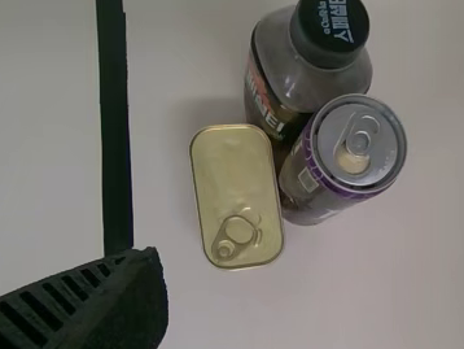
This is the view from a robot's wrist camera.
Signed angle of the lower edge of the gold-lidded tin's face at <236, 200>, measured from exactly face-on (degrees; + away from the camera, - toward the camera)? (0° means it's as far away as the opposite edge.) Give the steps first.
Normal (right, down, forward): [0.03, -0.18, -0.98]
Result: -8
